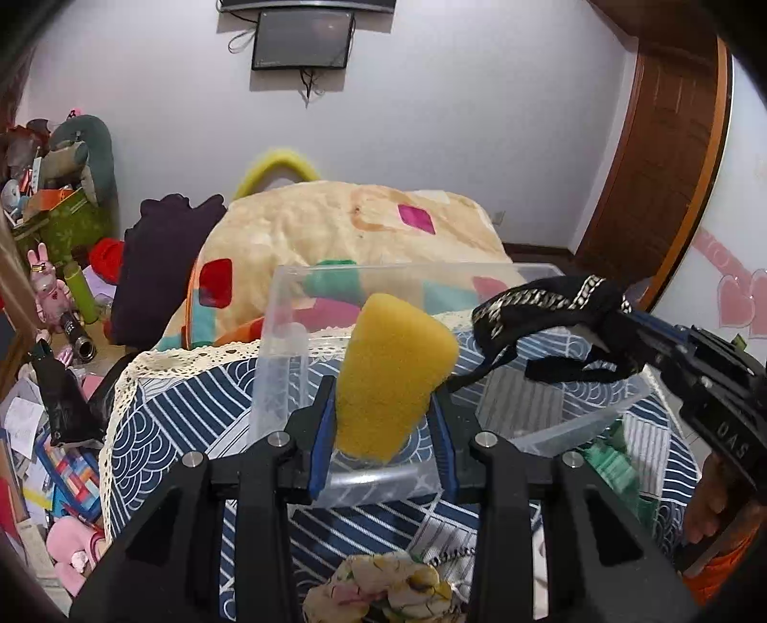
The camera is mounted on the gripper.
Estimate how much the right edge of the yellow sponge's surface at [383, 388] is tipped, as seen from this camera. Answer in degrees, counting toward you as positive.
4
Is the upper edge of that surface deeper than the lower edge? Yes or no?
no
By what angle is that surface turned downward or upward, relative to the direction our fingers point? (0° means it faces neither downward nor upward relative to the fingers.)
down by 1°
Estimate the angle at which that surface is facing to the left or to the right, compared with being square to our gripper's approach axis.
left by 4°
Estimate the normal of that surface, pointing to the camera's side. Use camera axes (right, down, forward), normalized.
[-0.06, 0.29, -0.95]
